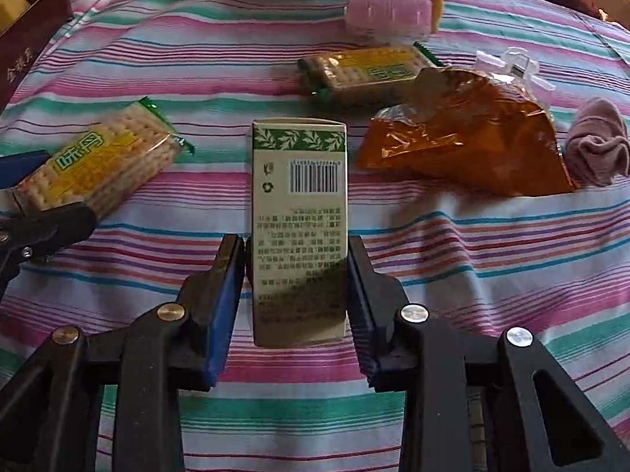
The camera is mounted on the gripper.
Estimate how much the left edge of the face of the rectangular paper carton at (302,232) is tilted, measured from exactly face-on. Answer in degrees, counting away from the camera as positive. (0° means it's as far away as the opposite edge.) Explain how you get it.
Normal (right, down, forward): x=0.20, y=0.04, z=-0.98
Result: -10
